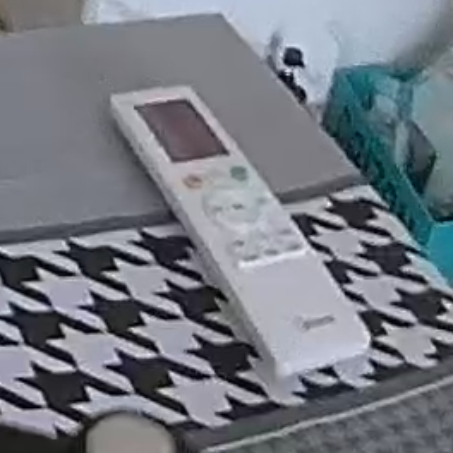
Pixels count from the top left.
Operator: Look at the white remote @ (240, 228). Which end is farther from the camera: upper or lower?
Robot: upper
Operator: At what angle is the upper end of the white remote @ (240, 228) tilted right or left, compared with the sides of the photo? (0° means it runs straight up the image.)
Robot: left by 35°
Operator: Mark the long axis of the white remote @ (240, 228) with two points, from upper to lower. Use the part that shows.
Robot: (132, 80) and (340, 377)
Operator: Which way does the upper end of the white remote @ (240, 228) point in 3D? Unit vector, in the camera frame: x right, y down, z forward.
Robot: (-0.48, -0.64, 0.60)
